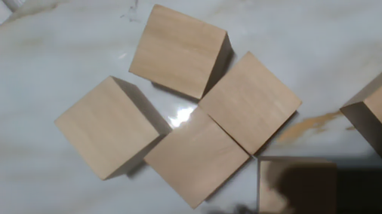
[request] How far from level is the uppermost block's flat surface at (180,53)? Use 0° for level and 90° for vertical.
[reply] 2 degrees.
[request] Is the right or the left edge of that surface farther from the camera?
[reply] Left.
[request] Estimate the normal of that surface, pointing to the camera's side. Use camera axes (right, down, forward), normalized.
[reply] x=-0.16, y=-0.06, z=-0.99
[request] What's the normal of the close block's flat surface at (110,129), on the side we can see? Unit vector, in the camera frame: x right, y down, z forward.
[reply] x=-0.16, y=-0.10, z=-0.98
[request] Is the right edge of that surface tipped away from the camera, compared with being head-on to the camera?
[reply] No.
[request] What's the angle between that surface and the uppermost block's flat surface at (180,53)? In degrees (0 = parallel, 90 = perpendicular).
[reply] 2 degrees.
